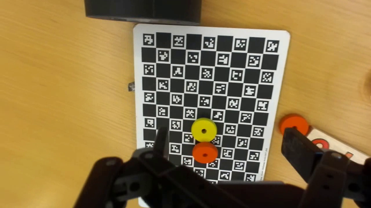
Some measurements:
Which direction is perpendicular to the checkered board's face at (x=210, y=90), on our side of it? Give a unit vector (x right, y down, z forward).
[-0.10, 0.30, -0.95]
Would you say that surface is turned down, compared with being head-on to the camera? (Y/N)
Y
